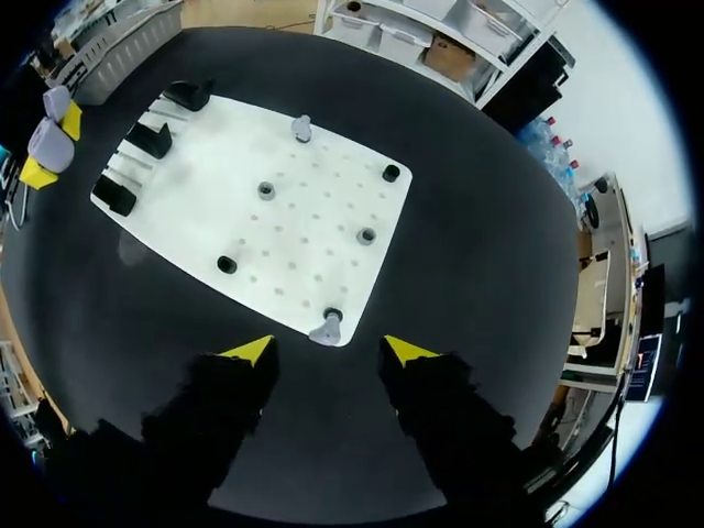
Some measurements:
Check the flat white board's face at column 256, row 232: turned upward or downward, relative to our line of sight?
upward

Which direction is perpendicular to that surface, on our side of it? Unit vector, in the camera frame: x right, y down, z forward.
x=0.22, y=-0.13, z=-0.97

